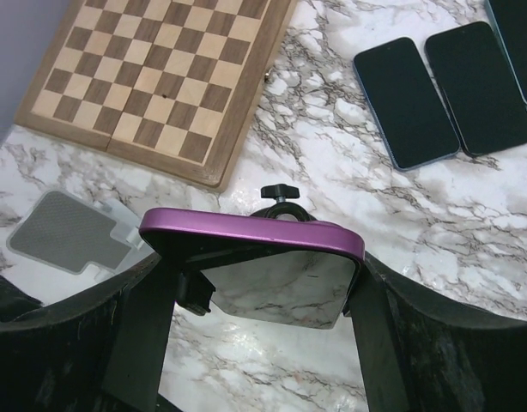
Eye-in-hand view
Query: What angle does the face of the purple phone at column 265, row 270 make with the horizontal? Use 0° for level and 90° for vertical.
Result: 71°.
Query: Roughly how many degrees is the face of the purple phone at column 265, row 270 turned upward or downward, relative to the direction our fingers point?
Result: Down by 11°.
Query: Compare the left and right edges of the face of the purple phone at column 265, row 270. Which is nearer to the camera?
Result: Right.
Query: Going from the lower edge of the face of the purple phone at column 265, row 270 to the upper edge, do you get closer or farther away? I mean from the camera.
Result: Closer.
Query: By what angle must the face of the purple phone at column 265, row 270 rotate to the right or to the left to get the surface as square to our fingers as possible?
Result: Turn it right by 7°.
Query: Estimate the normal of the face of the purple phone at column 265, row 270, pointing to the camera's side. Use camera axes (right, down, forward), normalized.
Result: (-0.13, 0.86, -0.49)
